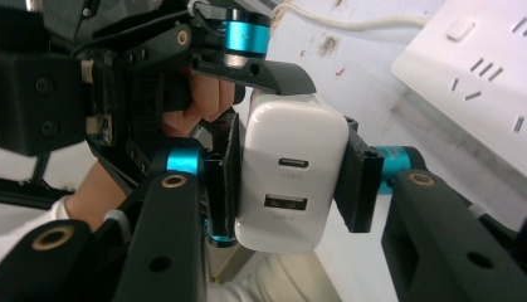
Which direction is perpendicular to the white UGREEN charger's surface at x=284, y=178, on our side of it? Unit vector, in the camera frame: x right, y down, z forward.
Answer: x=-0.03, y=0.31, z=-0.95
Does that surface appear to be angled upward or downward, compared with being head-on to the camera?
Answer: Down
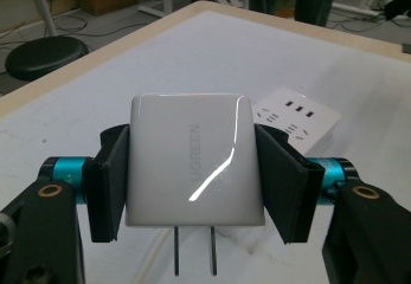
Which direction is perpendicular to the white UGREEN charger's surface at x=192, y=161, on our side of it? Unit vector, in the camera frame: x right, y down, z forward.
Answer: x=0.11, y=-0.30, z=-0.95
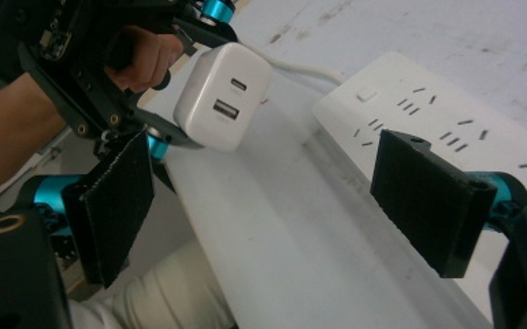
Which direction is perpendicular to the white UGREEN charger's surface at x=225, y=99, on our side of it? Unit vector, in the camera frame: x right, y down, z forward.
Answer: x=0.41, y=0.18, z=-0.89
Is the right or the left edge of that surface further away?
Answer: Right
